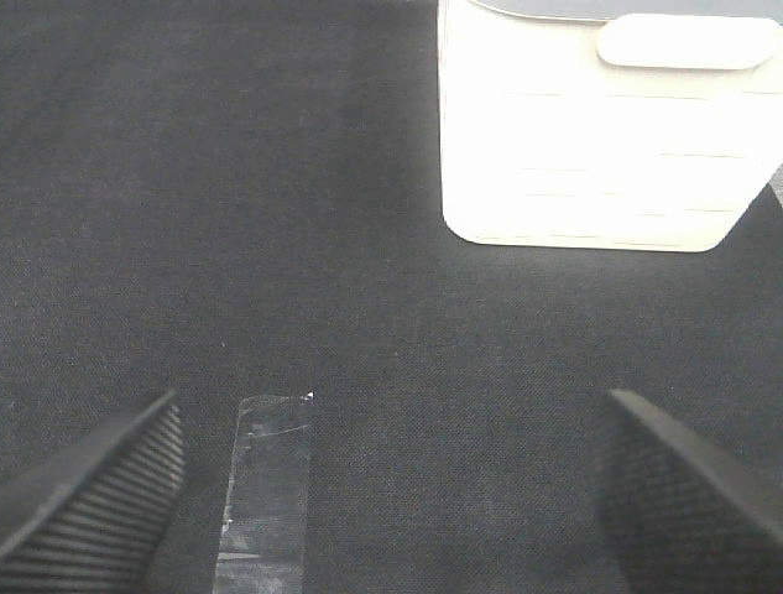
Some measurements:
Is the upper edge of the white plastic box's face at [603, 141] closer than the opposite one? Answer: Yes
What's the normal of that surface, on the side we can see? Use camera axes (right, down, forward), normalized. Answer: [-0.06, 0.85, -0.53]
